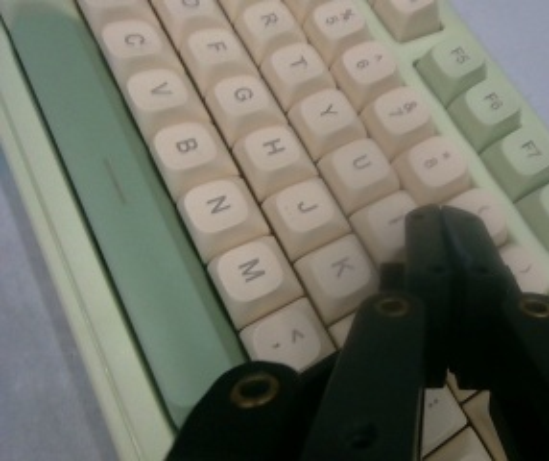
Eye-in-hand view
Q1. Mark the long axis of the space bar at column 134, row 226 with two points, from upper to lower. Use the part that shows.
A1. column 34, row 8 and column 214, row 404

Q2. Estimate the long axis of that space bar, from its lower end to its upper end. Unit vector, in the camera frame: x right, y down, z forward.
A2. x=-0.43, y=-0.82, z=0.39

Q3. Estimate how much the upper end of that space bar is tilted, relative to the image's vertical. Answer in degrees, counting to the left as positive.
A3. 24

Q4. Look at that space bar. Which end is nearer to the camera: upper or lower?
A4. the lower end

